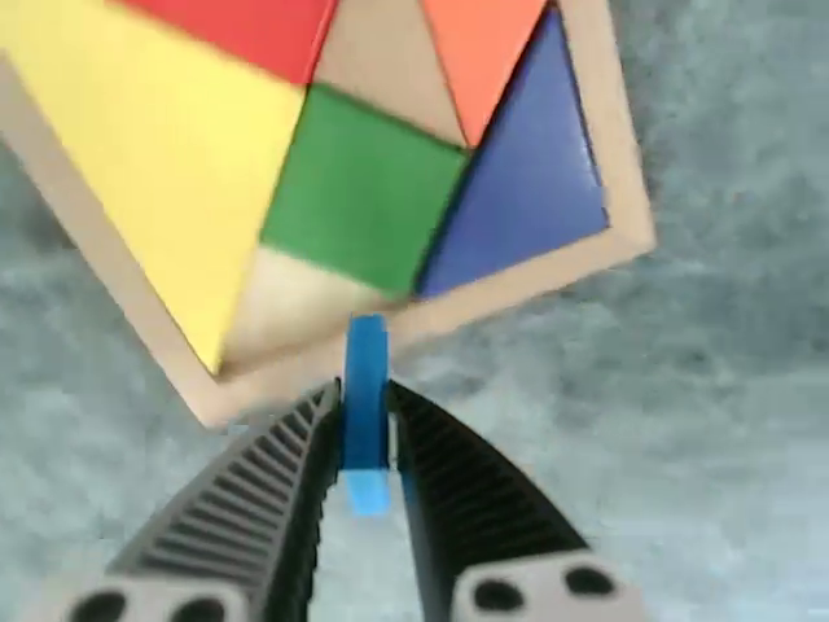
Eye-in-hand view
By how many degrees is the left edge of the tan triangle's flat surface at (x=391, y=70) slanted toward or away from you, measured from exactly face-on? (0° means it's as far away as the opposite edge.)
toward by 7°
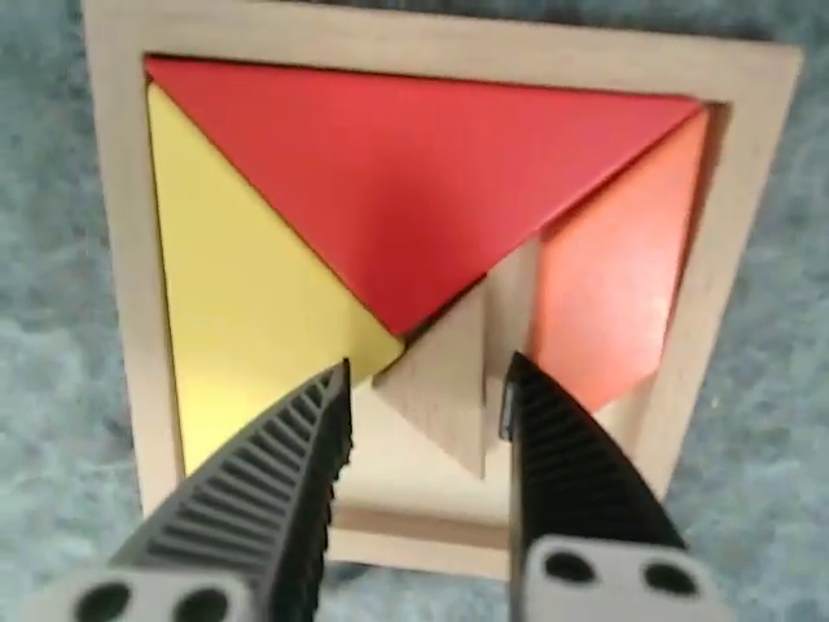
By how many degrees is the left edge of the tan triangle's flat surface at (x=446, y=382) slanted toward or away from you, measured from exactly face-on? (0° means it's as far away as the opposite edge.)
away by 16°
